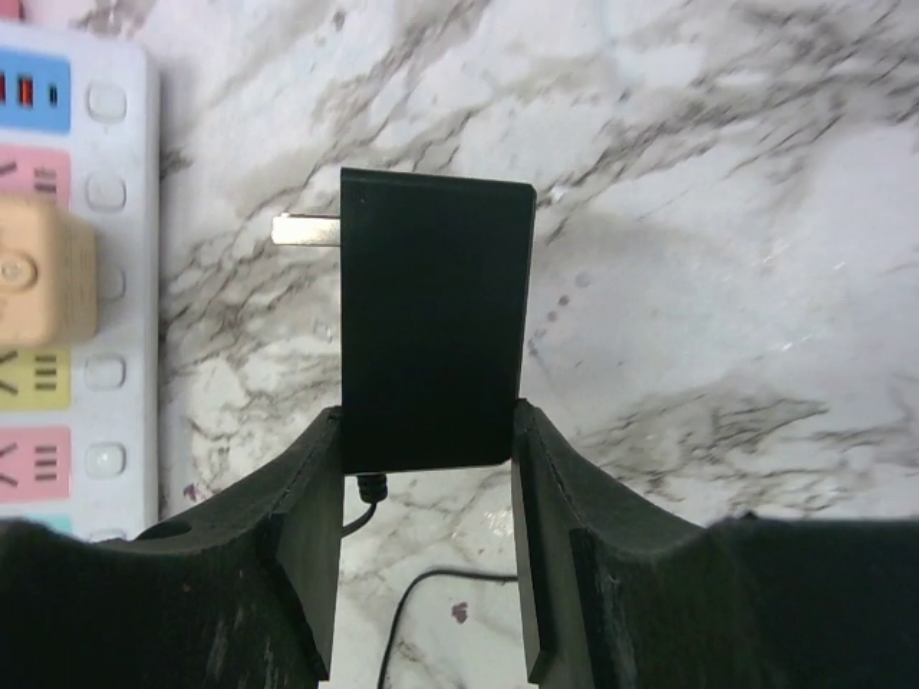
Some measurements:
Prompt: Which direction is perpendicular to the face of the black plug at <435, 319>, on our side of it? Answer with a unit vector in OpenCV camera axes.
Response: [0.06, 0.30, -0.95]

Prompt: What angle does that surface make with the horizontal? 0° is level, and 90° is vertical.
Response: 26°

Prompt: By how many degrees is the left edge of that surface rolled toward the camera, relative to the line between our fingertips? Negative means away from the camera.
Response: 4

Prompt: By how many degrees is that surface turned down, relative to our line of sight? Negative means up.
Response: 15

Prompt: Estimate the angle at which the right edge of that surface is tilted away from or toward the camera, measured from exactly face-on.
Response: 1° away

